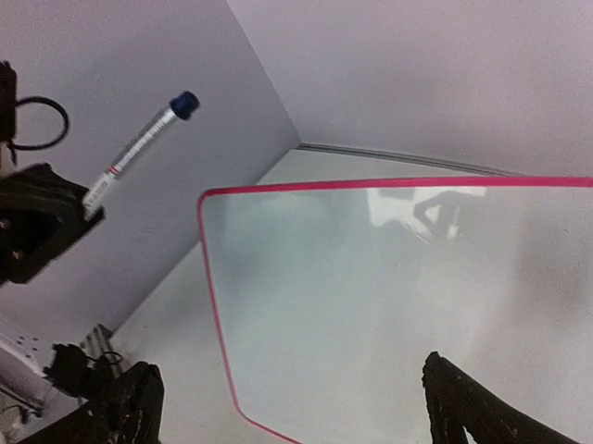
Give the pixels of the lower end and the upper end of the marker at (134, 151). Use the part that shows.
(79, 213) and (194, 94)

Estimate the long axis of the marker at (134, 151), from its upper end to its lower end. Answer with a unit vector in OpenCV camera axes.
x=-0.81, y=0.45, z=0.37

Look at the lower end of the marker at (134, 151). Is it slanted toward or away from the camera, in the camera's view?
away from the camera

